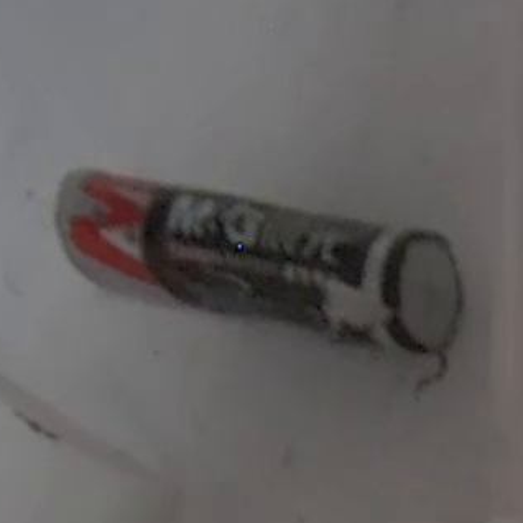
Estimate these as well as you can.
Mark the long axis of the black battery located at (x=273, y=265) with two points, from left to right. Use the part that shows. (x=56, y=216) and (x=461, y=308)
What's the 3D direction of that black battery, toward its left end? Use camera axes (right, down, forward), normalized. [-0.70, -0.08, 0.71]
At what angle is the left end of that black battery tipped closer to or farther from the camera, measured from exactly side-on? 46° farther.
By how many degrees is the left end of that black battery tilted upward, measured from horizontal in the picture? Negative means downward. 13
